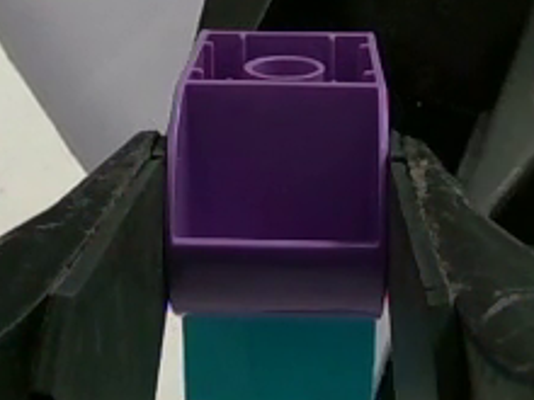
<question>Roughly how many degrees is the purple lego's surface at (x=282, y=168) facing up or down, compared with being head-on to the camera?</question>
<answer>3° down</answer>
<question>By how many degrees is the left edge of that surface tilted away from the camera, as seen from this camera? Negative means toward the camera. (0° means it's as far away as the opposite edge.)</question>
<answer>3</answer>
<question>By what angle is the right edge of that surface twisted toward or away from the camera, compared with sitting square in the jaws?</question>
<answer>0°</answer>
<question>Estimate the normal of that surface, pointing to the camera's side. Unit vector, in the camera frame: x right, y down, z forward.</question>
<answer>[-0.06, 0.08, -1.00]</answer>
